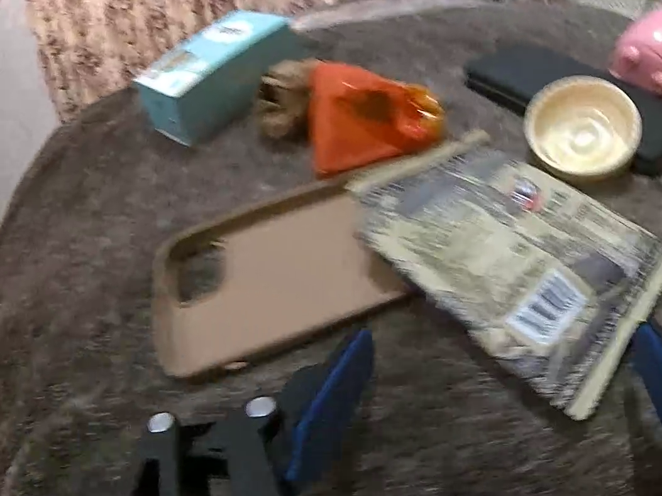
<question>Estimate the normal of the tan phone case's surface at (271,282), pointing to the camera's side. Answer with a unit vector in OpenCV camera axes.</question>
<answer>[-0.23, -0.66, -0.72]</answer>
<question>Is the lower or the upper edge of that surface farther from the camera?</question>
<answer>upper</answer>
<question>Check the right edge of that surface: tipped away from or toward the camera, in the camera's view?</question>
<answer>toward</answer>
